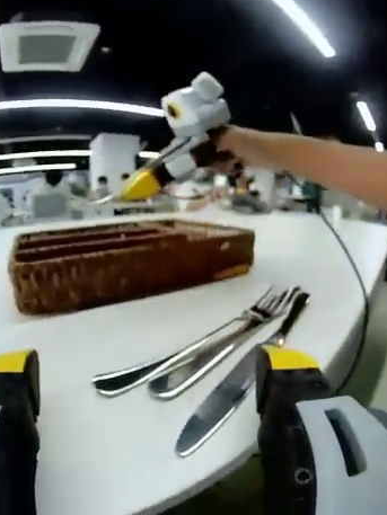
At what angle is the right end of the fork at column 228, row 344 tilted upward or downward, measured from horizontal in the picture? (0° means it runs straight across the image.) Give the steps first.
Ends: right column 297, row 285; left column 151, row 394
Result: 37° up

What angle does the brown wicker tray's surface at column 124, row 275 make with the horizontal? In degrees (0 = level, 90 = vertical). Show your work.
Normal (right, down, forward): x=0.63, y=0.15, z=-0.76
Up: x=0.02, y=-0.97, z=-0.25
Result: 87°

